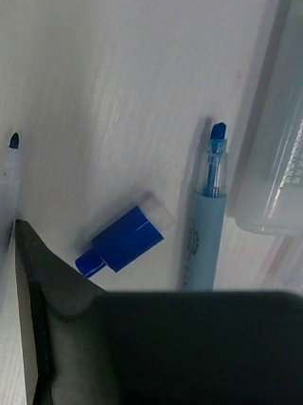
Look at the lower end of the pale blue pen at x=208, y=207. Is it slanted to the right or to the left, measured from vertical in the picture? Left
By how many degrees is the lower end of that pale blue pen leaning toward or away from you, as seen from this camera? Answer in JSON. {"direction": "away", "degrees": 16}
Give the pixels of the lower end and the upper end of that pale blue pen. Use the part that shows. x=195, y=292 and x=219, y=122
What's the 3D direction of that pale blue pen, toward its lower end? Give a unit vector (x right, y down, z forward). [-0.10, 0.96, 0.26]
